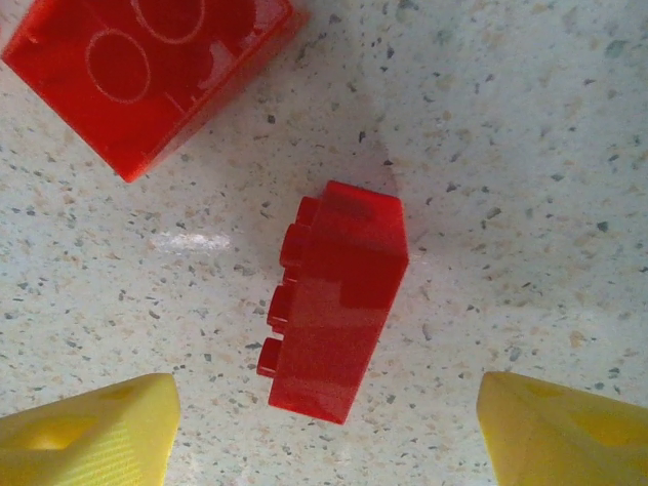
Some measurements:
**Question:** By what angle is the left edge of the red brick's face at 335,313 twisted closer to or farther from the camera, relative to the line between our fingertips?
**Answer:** farther by 8 degrees

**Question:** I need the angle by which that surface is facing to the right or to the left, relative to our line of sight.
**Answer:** left by 8 degrees

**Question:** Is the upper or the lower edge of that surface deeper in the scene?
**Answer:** lower

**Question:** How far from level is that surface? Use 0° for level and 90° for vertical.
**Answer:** 3 degrees

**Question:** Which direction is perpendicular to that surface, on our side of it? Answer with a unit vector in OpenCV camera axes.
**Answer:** [-0.14, 0.41, -0.90]

